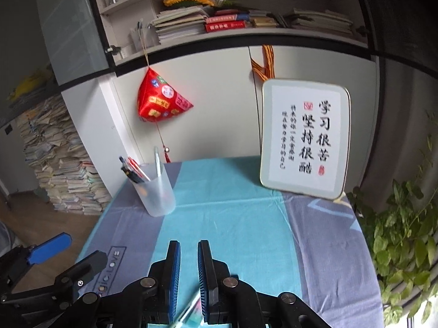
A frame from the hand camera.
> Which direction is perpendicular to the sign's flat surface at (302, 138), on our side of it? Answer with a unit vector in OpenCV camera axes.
[-0.40, 0.12, -0.91]
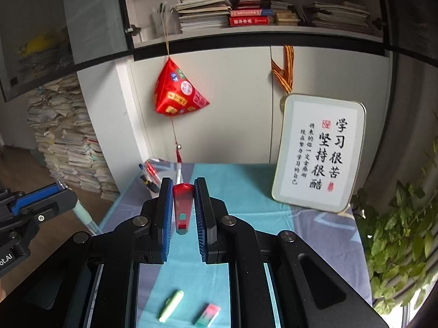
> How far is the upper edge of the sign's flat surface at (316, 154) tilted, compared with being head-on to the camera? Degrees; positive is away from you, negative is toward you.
-8
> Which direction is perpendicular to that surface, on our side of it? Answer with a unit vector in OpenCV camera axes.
[-0.41, 0.17, -0.89]
